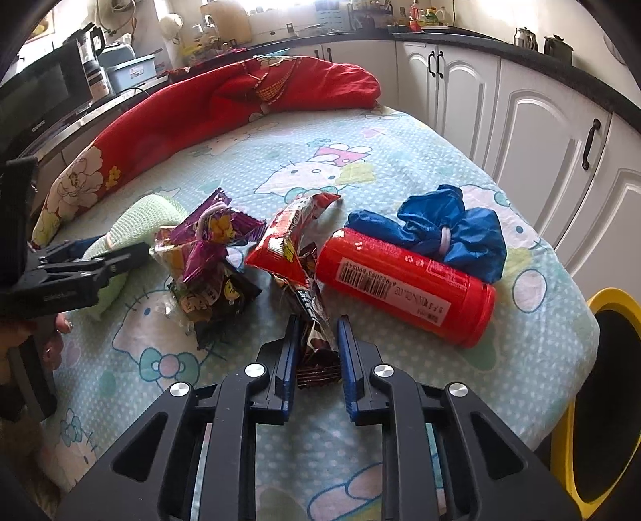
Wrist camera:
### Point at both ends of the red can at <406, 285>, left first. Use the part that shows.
<322, 248> and <488, 322>

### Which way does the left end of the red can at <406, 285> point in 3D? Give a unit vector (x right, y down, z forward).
[-0.82, -0.37, 0.43]

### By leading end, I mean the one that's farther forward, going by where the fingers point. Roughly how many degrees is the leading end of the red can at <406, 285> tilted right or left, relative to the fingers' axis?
58° left

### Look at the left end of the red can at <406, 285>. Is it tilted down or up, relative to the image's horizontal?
up

